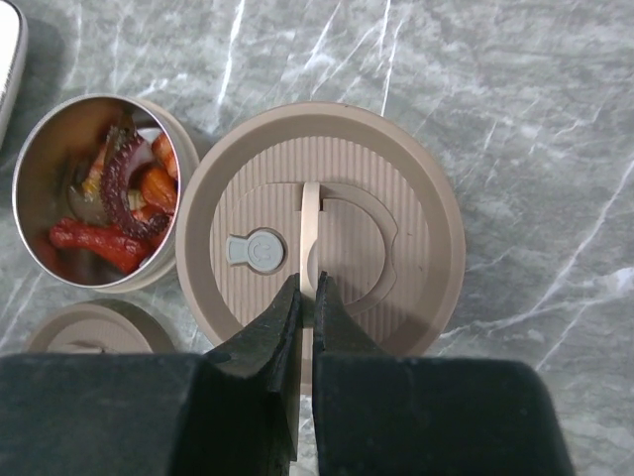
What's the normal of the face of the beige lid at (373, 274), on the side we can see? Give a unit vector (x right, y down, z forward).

[-0.16, 0.08, -0.98]

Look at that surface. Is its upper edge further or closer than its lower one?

closer

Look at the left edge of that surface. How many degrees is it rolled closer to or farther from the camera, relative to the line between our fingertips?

farther from the camera by 7°

